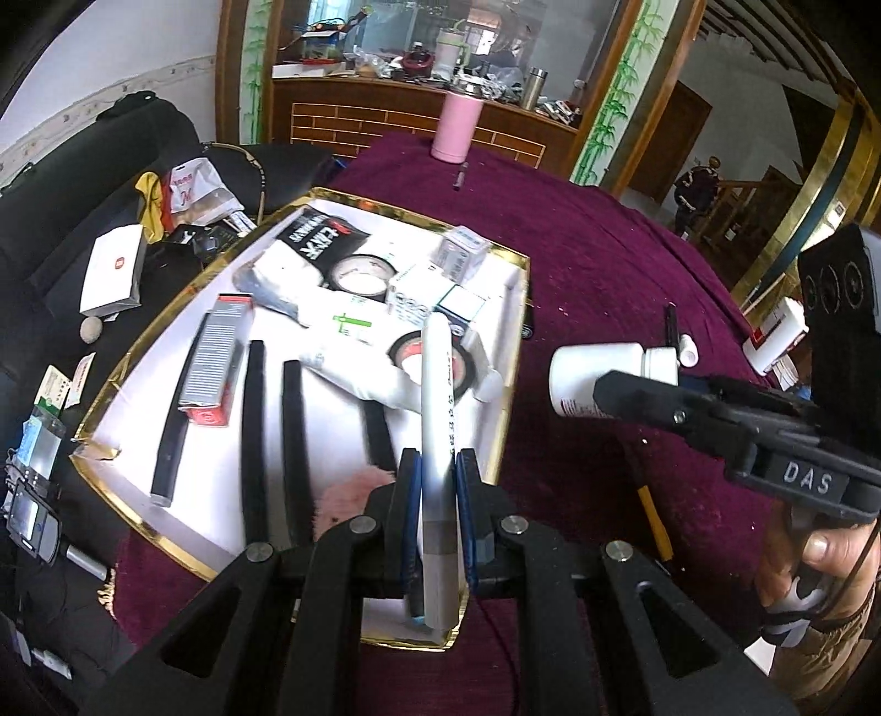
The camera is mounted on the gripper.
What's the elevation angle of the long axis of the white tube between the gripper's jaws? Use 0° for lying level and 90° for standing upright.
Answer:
13 degrees
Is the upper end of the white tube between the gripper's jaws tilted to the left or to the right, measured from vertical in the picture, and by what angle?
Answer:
1 degree to the left
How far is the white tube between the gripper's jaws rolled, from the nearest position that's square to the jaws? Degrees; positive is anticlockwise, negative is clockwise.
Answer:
1
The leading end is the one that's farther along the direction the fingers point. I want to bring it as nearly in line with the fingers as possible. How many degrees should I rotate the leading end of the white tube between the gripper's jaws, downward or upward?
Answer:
Turn it 51 degrees downward
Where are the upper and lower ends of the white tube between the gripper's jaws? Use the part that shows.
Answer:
x=436, y=312 and x=441, y=629
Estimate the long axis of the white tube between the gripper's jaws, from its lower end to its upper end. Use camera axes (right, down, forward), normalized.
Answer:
(-0.02, -0.90, 0.43)
